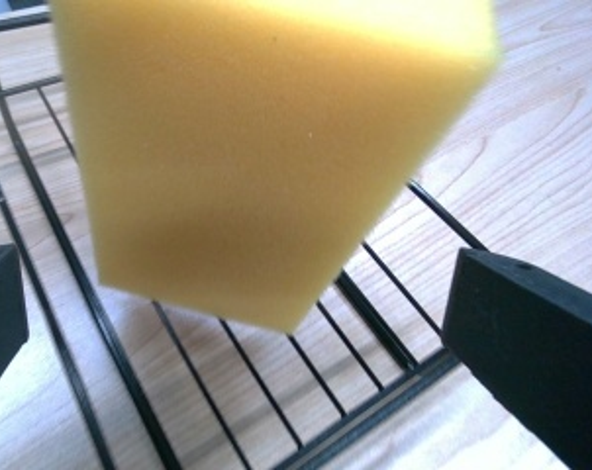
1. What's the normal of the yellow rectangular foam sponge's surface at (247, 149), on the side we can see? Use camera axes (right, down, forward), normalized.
(-0.09, 0.78, -0.62)
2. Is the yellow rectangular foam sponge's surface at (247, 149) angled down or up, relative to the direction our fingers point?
down
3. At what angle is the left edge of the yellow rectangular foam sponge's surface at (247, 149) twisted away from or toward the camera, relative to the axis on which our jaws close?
away from the camera by 14 deg
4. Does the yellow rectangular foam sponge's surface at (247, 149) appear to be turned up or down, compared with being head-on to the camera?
down
